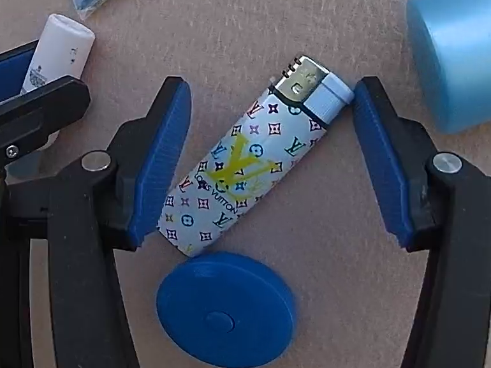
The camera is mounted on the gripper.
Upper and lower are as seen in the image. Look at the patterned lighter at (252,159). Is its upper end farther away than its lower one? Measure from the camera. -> No
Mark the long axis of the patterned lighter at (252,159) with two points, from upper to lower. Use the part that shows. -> (332,72) and (169,241)
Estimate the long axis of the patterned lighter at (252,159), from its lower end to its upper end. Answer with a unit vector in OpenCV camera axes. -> [0.65, -0.69, -0.33]
